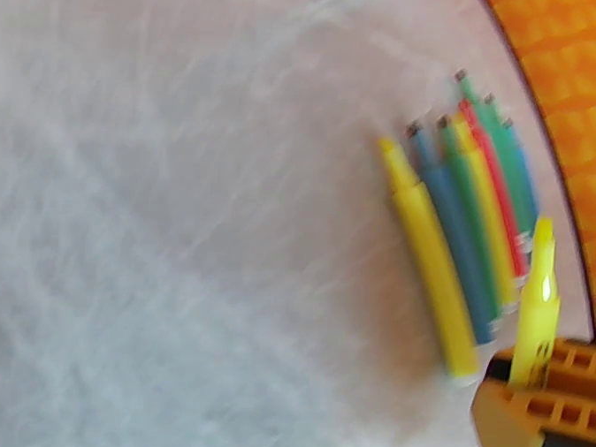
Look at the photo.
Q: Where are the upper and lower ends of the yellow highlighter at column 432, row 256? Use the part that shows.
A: column 384, row 138 and column 467, row 379
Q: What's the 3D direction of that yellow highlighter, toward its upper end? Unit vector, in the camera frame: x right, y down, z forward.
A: [-0.38, -0.92, -0.05]
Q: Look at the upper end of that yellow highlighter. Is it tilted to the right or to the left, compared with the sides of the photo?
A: To the left.
